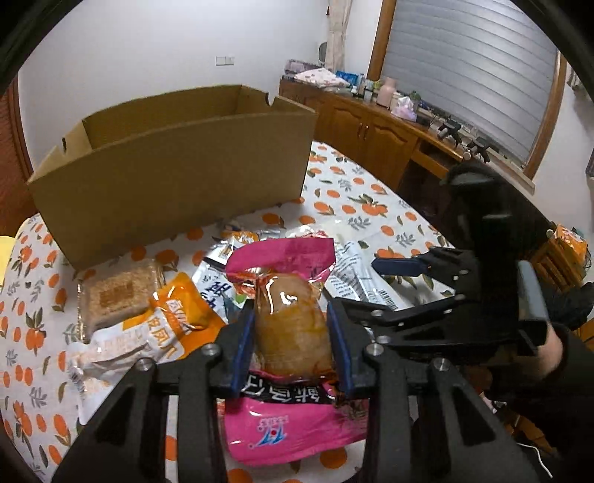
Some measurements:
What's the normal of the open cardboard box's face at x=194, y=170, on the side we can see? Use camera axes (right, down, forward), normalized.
x=0.54, y=0.69, z=-0.48
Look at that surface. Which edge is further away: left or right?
Right
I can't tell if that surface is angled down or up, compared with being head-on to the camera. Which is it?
Down
